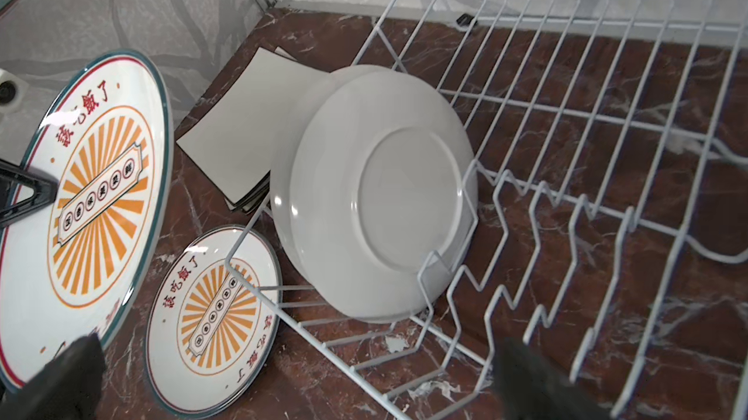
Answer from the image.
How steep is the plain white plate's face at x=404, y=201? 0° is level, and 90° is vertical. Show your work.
Normal (right, down, forward): [0.60, 0.11, -0.79]
Up: [-0.35, -0.43, -0.83]
Result: 66 degrees
